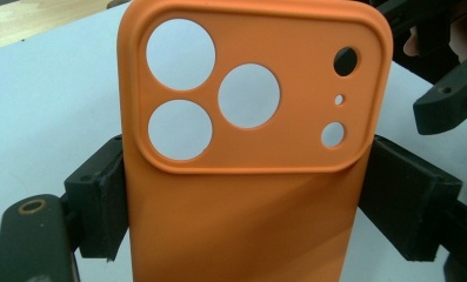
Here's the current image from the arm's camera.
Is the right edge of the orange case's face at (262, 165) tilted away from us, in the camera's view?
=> Yes
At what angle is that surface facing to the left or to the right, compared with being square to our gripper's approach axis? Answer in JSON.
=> {"direction": "right", "degrees": 6}
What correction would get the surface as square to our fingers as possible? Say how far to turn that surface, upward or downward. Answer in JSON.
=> {"turn": "up", "degrees": 1}
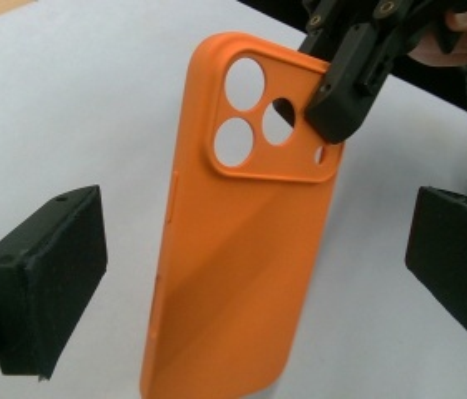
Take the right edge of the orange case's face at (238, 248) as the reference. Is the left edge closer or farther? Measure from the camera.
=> Closer
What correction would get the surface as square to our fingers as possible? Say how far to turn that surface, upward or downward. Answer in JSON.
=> {"turn": "up", "degrees": 4}
